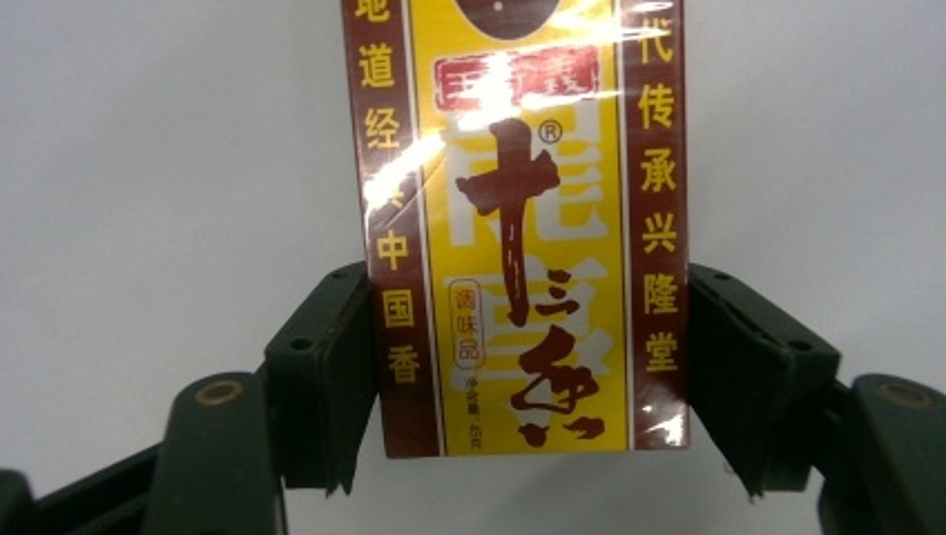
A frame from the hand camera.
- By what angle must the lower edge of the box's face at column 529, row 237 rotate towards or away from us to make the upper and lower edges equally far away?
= turn it 5 degrees towards us
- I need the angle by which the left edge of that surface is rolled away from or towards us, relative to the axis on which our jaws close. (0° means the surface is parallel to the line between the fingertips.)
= 3 degrees away
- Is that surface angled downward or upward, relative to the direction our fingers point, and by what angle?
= 9 degrees up
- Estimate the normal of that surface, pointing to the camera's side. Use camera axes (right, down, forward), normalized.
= [-0.06, 0.15, -0.99]
